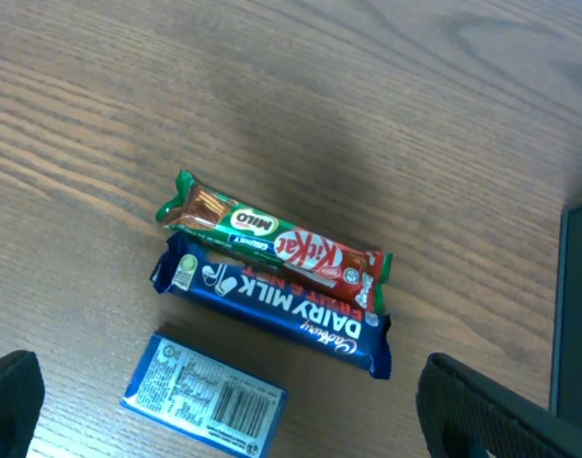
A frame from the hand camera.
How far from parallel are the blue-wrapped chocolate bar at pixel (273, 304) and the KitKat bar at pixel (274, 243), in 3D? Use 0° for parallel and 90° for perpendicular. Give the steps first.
Ends: right (397, 355); left (160, 257)
Axis, left to right (right, down, forward): [0.91, 0.38, 0.15]
Other ends: right (390, 294); left (164, 196)
Other axis, left to right: [0.91, 0.40, 0.13]
Result: 1 deg

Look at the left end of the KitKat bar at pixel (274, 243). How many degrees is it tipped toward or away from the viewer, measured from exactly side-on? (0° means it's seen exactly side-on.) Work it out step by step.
Ends: left (164, 196); right (390, 294)
Axis, right to left (right, down, forward): [-0.91, -0.40, -0.13]
Result: 7 deg toward

